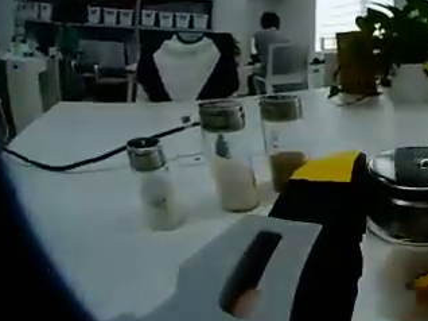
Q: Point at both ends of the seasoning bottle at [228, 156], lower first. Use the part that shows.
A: [242, 211] and [220, 101]
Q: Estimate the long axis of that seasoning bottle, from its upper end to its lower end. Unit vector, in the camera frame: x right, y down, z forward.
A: x=0.14, y=0.93, z=0.34
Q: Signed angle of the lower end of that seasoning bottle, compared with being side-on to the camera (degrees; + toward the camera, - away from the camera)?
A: -20
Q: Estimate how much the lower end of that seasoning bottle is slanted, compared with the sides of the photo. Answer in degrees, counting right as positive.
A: 11
